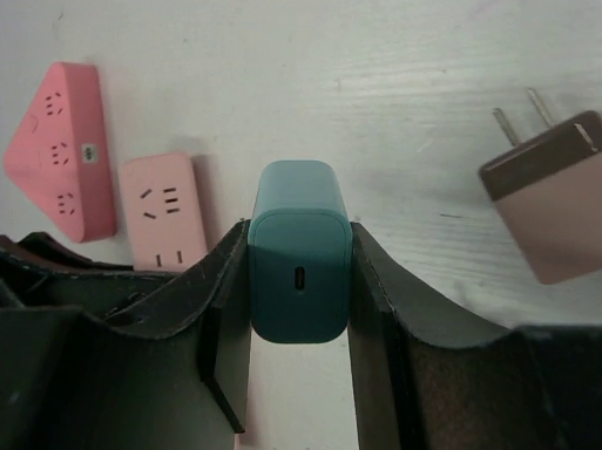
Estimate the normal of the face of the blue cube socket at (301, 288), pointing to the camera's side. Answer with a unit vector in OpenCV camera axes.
x=-0.01, y=0.38, z=-0.93

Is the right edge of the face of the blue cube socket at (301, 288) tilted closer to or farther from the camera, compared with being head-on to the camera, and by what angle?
1 deg closer to the camera

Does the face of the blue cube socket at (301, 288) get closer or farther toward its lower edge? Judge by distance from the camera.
farther

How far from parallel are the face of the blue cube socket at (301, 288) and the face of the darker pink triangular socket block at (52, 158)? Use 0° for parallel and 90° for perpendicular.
32 deg

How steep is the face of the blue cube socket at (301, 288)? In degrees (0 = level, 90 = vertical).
42 deg

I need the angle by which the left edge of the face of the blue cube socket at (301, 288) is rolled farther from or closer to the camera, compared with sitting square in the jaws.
0 deg

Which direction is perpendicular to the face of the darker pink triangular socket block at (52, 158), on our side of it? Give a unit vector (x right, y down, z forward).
x=-0.51, y=0.16, z=-0.85

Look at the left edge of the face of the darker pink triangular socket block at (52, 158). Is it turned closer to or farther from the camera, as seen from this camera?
farther from the camera

